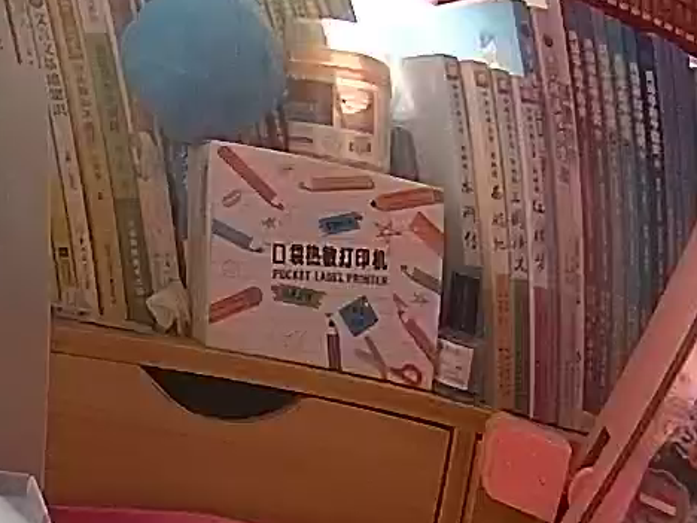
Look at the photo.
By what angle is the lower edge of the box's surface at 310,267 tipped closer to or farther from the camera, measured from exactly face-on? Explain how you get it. Normal (right, down, forward): (0.33, -0.01, -0.94)
Result: 0 degrees.
